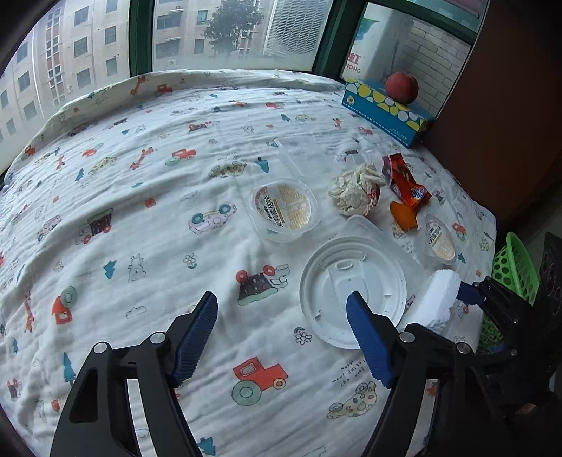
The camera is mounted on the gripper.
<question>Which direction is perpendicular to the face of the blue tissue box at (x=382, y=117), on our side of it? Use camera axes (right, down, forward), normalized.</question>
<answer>(-0.77, 0.52, -0.36)</answer>
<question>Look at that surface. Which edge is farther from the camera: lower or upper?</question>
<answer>lower</answer>
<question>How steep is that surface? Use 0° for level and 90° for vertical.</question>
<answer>81 degrees</answer>
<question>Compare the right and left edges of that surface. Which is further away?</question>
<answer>left</answer>
